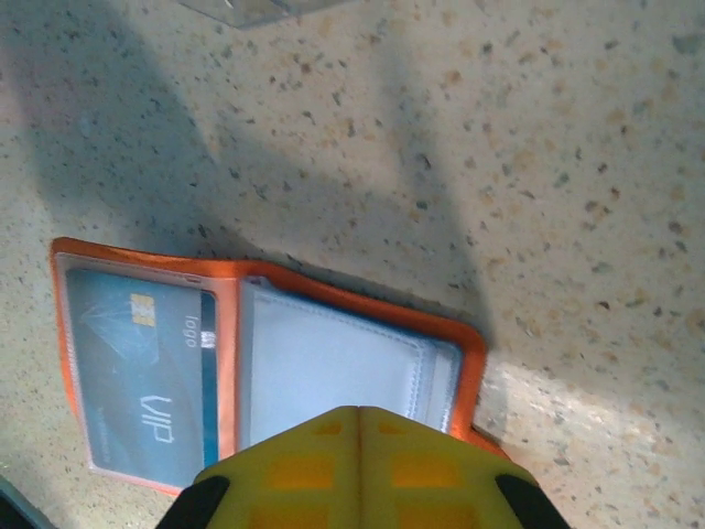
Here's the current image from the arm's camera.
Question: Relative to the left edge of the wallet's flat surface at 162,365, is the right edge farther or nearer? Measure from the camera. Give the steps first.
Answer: Normal (right, down, forward): x=-0.22, y=0.29, z=-0.93
Result: nearer

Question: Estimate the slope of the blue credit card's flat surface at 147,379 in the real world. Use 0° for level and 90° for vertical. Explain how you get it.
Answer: Normal (right, down, forward): x=-0.21, y=0.30, z=-0.93
Up: x=-0.50, y=0.24, z=-0.83
Result: 18°

